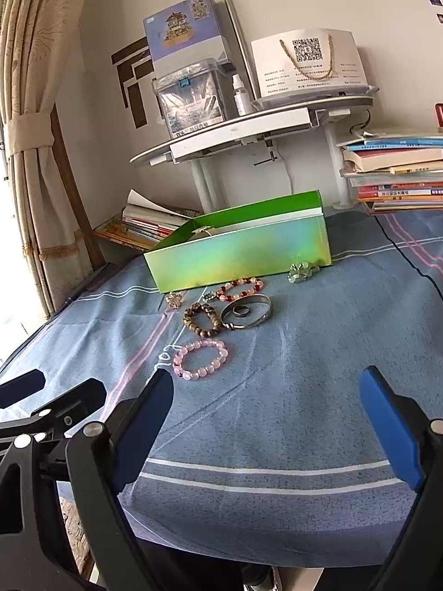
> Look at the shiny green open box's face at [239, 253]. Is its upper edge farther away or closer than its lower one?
Closer
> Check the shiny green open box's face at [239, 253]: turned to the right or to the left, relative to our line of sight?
Left
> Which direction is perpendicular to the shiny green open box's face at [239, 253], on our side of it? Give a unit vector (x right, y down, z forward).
[-0.27, 0.51, -0.82]
